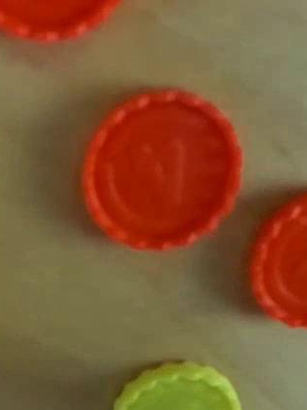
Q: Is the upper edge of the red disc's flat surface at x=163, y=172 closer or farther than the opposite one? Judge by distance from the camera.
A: Closer
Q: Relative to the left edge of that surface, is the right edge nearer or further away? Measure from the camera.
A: Further away
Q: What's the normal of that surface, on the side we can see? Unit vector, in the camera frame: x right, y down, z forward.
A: x=0.18, y=0.32, z=-0.93
